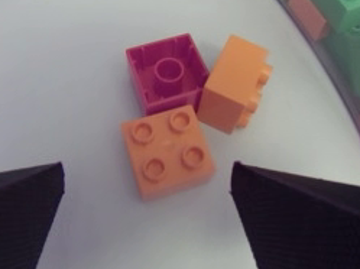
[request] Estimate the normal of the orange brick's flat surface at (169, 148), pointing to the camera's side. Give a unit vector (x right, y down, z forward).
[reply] x=0.06, y=-0.36, z=-0.93
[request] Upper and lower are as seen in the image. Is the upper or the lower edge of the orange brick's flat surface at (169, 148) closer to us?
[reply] lower
